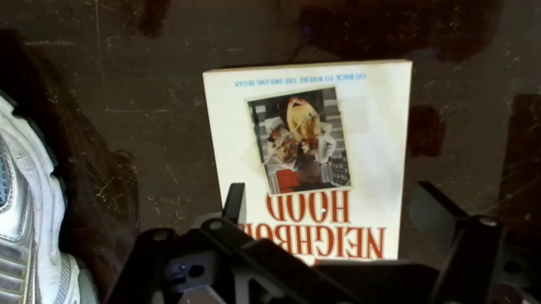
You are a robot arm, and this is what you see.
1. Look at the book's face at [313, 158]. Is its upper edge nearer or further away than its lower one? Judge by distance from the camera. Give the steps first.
Normal (right, down, forward): [-0.19, 0.32, -0.93]
Result: Nearer.
